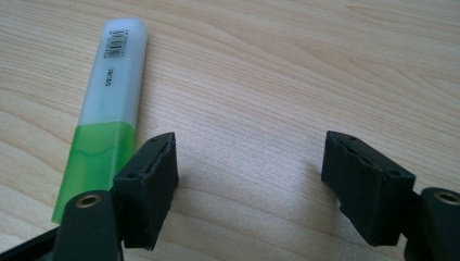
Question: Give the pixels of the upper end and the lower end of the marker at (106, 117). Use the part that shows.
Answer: (130, 16) and (81, 222)

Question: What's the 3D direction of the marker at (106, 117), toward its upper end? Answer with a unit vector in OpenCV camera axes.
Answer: x=-0.07, y=-0.86, z=0.51

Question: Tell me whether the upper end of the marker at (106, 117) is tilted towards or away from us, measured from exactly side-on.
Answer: away from us

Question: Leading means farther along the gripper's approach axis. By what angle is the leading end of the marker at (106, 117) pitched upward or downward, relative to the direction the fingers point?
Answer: 41° upward

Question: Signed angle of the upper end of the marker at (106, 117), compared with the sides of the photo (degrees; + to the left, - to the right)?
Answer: -13

